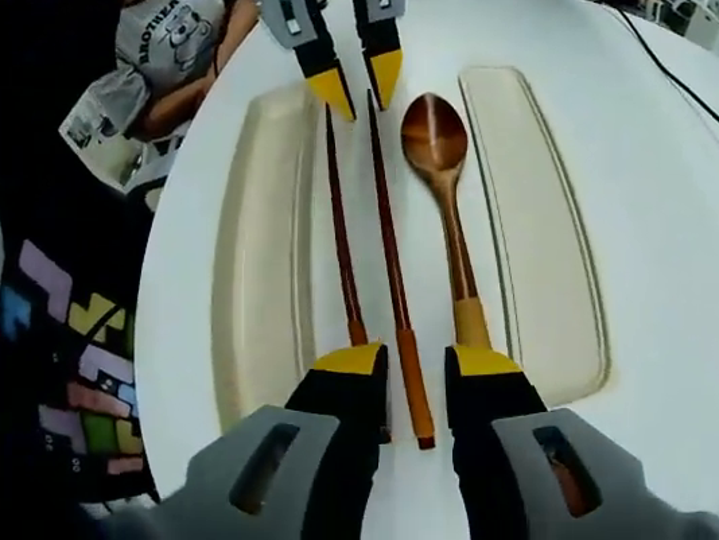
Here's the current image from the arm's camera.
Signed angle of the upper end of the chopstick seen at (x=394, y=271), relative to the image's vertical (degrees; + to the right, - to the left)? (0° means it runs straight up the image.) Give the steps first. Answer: Ends: upper (x=369, y=90); lower (x=427, y=449)
Result: -9
